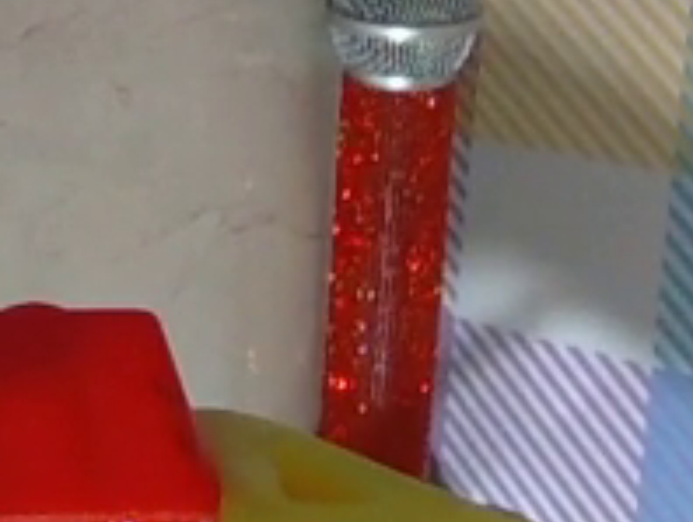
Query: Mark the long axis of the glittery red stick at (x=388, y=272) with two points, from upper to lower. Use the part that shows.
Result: (x=400, y=85) and (x=375, y=467)
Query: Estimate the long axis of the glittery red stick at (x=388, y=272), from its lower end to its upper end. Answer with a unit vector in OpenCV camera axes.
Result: [0.07, -0.88, -0.47]
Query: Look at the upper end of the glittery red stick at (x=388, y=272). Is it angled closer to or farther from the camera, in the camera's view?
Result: closer to the camera
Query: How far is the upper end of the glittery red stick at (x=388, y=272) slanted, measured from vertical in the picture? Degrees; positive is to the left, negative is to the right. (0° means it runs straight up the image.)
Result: -4
